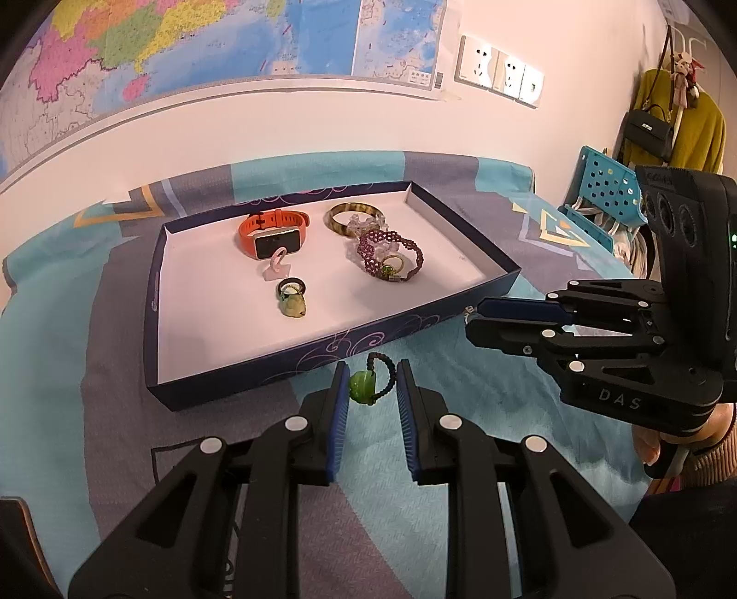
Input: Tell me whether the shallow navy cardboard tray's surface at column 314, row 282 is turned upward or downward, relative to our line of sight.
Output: Up.
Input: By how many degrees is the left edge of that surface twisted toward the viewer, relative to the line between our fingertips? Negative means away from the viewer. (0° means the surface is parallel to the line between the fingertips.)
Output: 7
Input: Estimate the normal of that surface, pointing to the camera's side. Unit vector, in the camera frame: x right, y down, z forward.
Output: [0.13, -0.69, -0.72]
